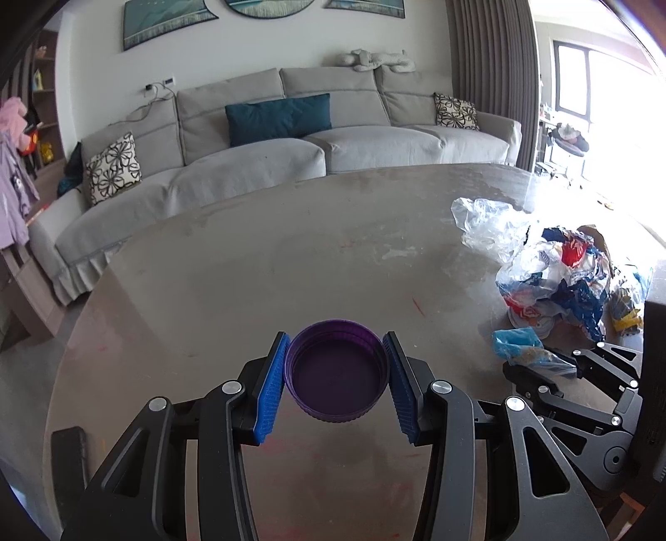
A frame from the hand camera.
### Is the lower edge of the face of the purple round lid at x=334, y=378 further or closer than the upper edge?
closer

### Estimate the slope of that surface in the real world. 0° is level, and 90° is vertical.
7°

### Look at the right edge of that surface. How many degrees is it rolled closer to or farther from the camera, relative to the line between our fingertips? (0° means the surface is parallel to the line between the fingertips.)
3° closer to the camera

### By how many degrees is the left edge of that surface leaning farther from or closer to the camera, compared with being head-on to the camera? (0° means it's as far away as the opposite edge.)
2° farther from the camera

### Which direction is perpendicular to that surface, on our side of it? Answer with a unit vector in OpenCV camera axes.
[-0.04, -0.71, -0.70]

